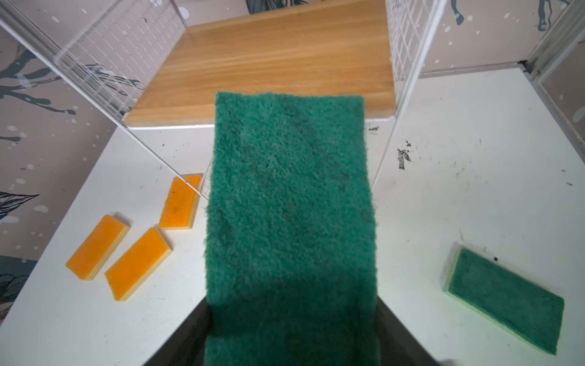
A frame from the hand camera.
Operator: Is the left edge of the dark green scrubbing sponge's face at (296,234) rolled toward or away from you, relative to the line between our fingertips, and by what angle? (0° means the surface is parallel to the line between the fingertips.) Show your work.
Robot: Normal (right, down, forward): x=0.05, y=-0.16, z=-0.99
Line between the fingertips: x=1.00, y=0.00, z=0.01
Result: Toward me by 2°
